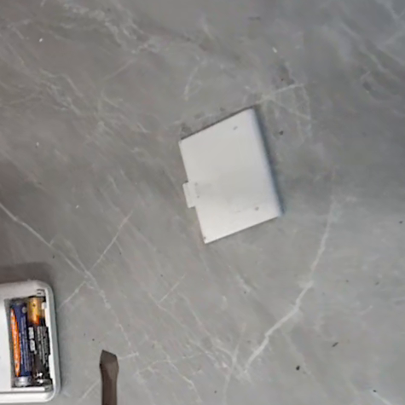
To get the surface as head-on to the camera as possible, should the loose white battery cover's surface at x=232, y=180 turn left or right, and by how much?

turn it right by 12 degrees

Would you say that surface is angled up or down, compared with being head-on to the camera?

up

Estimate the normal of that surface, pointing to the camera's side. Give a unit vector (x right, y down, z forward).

[-0.25, -0.14, -0.96]

